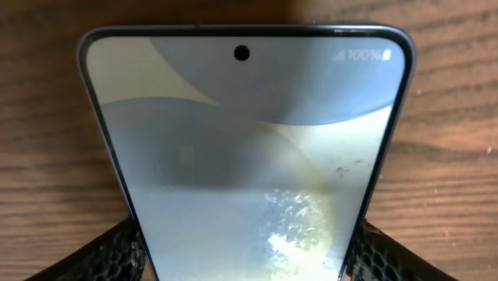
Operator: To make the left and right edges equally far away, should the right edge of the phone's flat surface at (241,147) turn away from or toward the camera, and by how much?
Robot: Turn it 4 degrees away from the camera
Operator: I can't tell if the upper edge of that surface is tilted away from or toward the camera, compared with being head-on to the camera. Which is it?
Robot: Toward
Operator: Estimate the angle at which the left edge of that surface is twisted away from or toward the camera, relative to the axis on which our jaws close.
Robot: 1 degree away
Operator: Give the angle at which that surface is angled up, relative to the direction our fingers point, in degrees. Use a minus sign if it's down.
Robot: -2
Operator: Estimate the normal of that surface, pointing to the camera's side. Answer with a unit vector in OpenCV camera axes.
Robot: x=-0.03, y=0.47, z=-0.88
